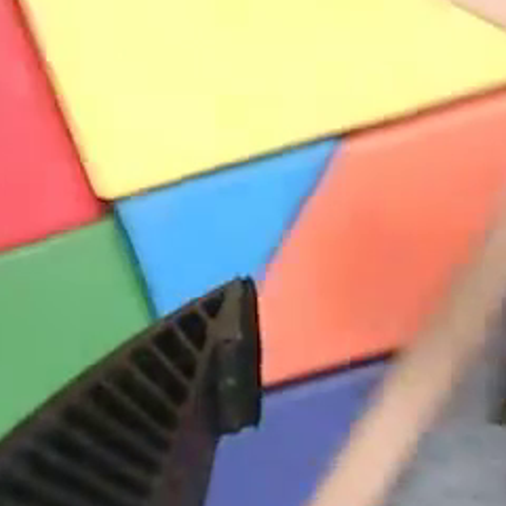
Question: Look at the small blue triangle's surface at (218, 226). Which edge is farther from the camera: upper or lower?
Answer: lower

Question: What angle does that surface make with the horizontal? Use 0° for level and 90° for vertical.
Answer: 0°

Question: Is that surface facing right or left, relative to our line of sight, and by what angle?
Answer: 6° left

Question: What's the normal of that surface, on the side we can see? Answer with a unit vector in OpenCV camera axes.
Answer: (-0.06, 0.37, -0.93)

